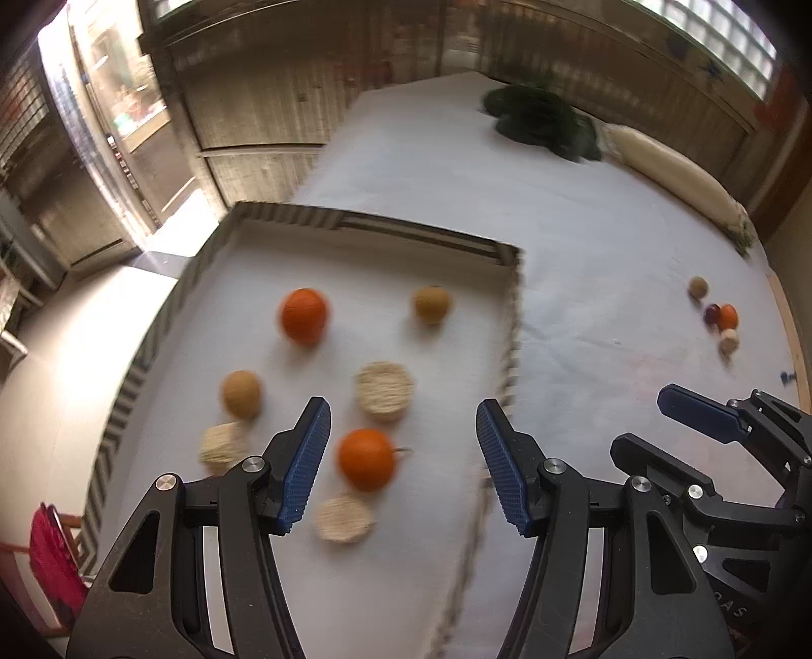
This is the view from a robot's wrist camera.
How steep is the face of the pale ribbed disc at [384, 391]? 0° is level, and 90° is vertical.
4°

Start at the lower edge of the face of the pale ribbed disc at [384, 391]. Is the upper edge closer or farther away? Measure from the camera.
farther away

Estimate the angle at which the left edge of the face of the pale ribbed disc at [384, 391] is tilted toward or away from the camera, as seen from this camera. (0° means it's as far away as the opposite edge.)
toward the camera by 1°

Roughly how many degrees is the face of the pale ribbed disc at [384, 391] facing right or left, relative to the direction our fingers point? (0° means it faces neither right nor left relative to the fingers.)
right by 5°

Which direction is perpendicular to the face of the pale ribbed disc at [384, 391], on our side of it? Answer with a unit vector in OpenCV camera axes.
[0.09, -0.42, -0.90]

